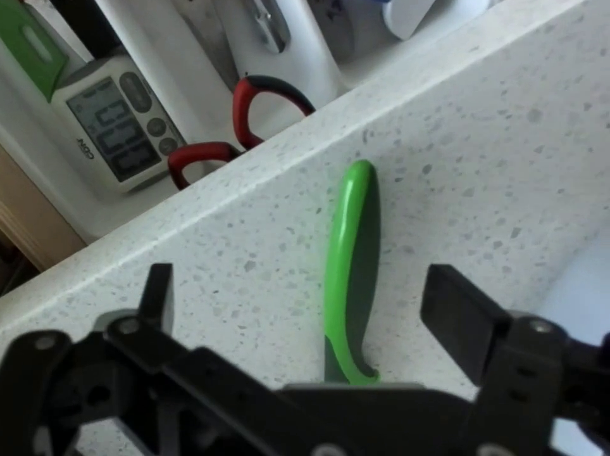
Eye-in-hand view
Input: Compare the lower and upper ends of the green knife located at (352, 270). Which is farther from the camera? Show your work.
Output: Ends: upper (362, 160); lower (340, 383)
Axis, lower to upper (right, down, forward): [0.05, -0.93, -0.37]
Result: Lower
